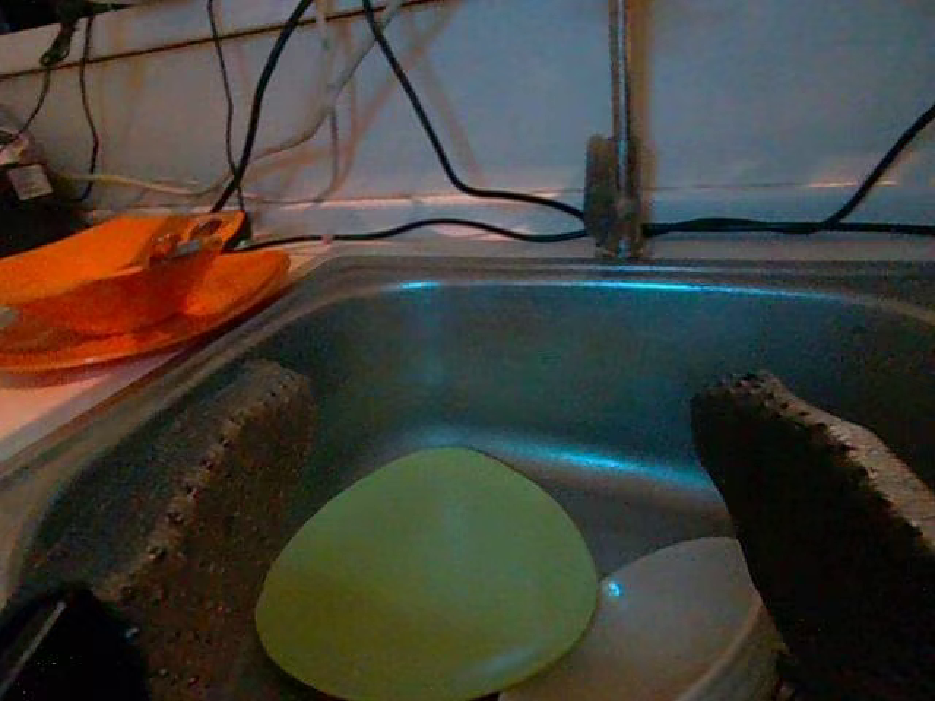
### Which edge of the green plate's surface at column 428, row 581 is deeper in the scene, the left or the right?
Left.

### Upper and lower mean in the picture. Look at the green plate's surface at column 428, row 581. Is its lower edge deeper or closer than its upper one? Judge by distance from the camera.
Closer.

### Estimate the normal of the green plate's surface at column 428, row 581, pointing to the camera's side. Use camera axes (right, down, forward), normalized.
x=-0.14, y=-0.86, z=-0.49

